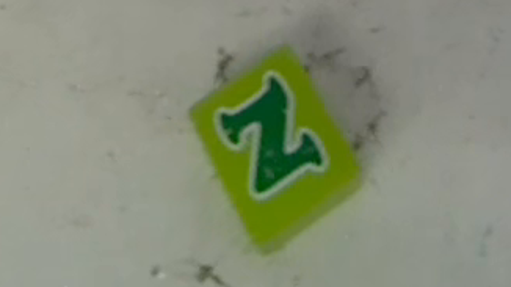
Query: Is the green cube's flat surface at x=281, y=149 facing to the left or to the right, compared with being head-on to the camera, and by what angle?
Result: left by 5 degrees
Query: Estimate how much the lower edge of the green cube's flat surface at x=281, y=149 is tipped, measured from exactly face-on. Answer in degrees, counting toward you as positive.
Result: 12
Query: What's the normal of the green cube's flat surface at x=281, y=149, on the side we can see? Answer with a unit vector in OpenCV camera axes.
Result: x=-0.10, y=-0.21, z=-0.97
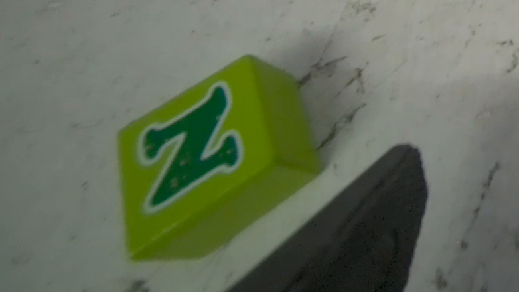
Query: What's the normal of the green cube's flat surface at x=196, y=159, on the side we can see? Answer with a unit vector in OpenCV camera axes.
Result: x=-0.58, y=-0.23, z=-0.78
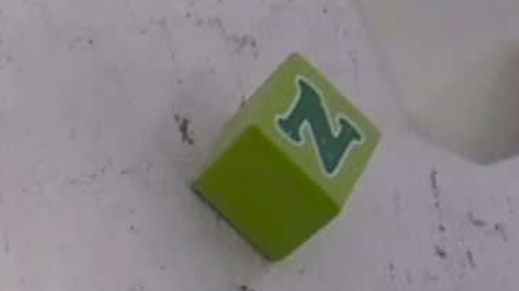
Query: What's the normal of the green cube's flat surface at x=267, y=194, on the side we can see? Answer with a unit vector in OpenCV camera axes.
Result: x=-0.24, y=0.43, z=-0.87
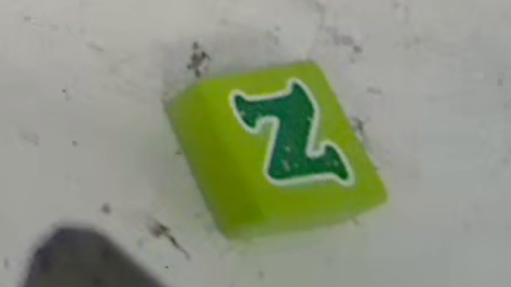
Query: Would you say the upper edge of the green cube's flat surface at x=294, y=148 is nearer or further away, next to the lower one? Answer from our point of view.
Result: further away
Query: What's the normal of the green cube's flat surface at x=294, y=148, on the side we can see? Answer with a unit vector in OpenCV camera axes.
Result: x=0.38, y=-0.34, z=-0.86
